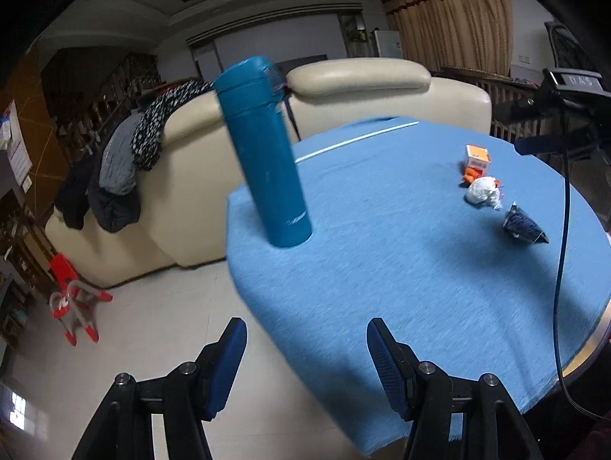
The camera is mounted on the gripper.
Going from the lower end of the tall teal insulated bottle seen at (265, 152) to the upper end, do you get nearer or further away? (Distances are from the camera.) nearer
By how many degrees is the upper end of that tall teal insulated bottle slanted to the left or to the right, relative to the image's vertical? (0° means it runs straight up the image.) left by 17 deg
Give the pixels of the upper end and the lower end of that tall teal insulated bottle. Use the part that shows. (238, 61) and (294, 246)
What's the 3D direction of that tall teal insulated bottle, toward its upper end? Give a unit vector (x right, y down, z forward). [-0.19, -0.77, -0.61]
